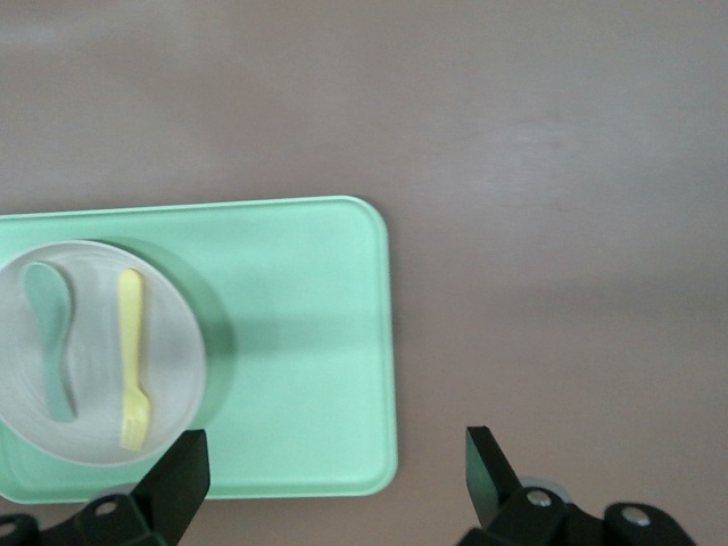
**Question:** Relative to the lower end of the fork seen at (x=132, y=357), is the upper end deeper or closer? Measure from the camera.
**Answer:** Closer.

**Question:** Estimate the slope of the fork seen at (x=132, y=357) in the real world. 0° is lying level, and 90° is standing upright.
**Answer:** 1°.

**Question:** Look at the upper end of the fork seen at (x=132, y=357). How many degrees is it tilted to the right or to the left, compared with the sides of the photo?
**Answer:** Left by 3°.

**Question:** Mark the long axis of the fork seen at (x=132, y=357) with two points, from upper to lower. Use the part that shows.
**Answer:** (x=128, y=268) and (x=136, y=450)

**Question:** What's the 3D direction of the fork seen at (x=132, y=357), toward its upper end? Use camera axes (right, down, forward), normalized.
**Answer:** (0.06, -0.98, -0.19)

